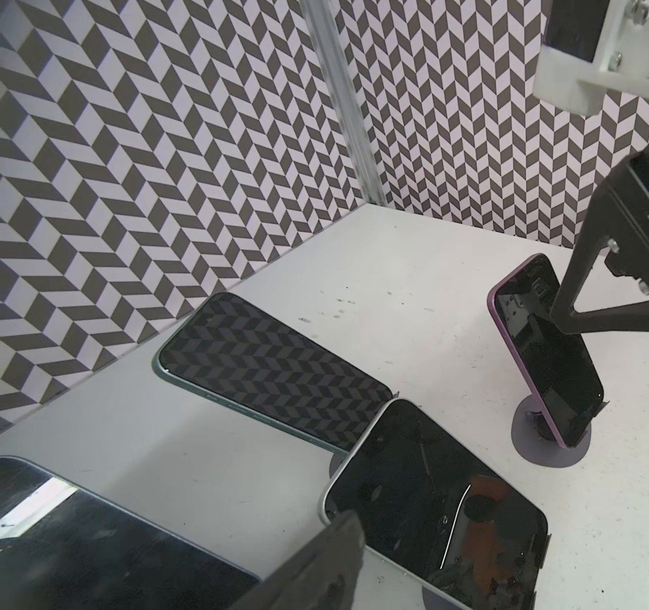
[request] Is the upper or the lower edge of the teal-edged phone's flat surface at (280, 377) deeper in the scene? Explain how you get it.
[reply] Normal (right, down, forward): (0.54, -0.46, -0.71)
Result: Upper
